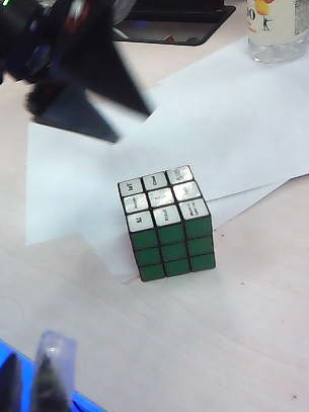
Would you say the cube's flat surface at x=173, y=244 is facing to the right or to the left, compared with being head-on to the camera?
Right.

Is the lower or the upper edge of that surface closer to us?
Upper.

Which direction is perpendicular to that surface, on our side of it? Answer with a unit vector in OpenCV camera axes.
x=0.16, y=0.67, z=-0.73

